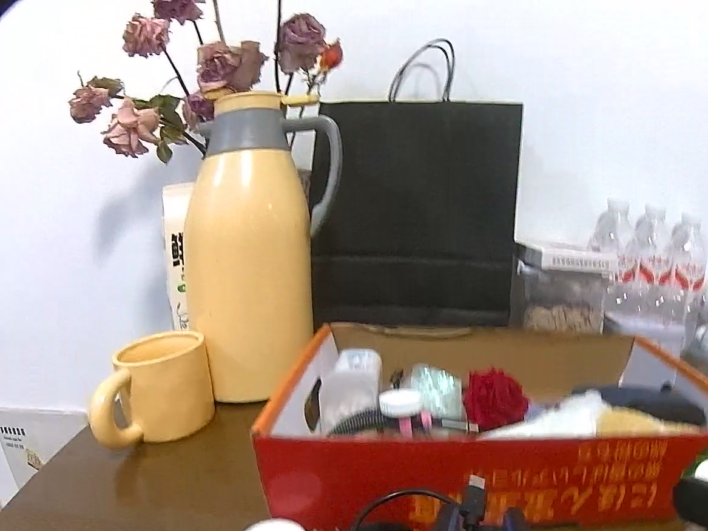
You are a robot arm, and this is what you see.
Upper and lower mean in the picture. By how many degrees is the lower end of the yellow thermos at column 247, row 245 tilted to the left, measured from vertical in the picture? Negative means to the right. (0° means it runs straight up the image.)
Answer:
-2
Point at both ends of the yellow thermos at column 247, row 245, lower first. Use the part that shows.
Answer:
column 262, row 401 and column 250, row 90
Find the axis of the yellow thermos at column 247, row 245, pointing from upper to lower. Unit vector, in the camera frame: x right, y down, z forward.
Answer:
x=0.06, y=1.00, z=-0.01
